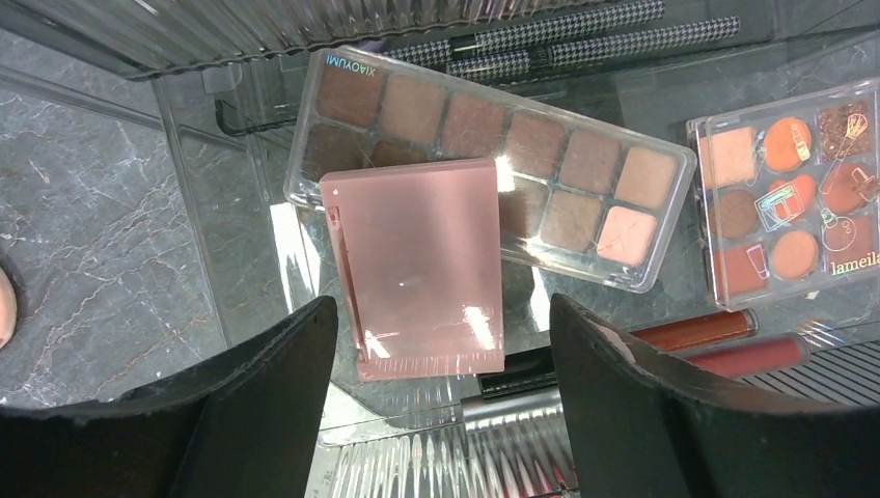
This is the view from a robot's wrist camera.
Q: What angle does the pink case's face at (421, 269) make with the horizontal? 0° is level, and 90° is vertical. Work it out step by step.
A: Normal (right, down, forward): (-0.01, 0.27, -0.96)
Up: (0.03, 0.09, -1.00)
Result: 11 degrees
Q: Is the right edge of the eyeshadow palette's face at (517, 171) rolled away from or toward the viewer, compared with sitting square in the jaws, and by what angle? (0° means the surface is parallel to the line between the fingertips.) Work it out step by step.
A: Normal (right, down, forward): (0.05, 0.19, -0.98)
Line between the fingertips: (1.00, -0.01, -0.01)
Result: away by 4 degrees
